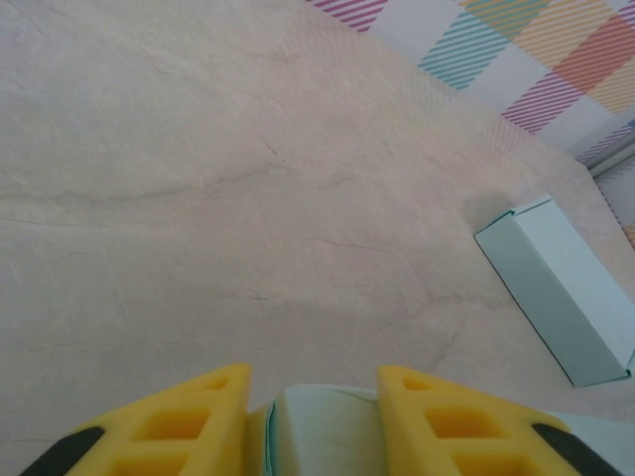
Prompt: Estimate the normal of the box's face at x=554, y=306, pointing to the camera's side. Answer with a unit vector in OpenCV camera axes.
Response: (-0.71, 0.19, -0.68)

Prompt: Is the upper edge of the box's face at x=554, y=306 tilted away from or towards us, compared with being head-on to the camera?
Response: Towards us.

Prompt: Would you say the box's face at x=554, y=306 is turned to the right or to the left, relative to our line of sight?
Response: To the left.

